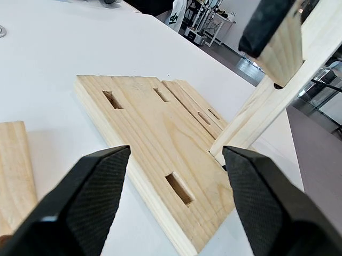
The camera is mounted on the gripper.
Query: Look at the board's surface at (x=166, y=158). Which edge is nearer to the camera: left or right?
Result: the left edge
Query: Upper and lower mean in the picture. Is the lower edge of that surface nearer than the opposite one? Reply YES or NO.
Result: YES
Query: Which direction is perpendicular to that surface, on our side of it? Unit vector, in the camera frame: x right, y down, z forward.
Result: (0.42, -0.68, -0.61)
